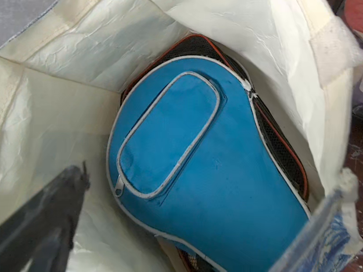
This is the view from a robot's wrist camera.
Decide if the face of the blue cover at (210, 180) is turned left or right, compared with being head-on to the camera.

Left

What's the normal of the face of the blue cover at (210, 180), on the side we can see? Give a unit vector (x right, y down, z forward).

x=-0.40, y=-0.19, z=-0.89

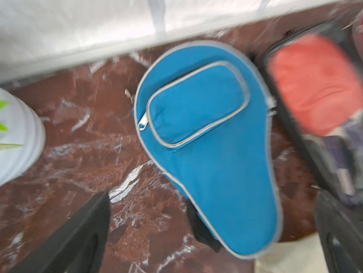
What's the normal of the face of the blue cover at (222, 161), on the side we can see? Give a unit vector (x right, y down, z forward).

x=-0.10, y=0.02, z=-1.00

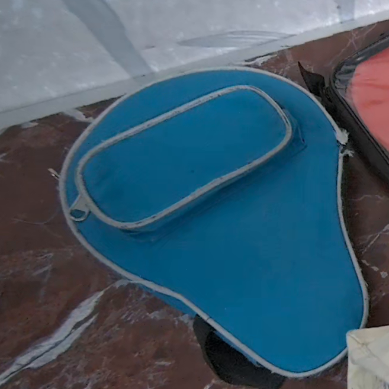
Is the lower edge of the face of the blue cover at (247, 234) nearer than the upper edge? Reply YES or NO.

YES

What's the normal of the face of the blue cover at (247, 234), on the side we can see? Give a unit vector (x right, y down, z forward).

x=-0.47, y=-0.36, z=-0.80

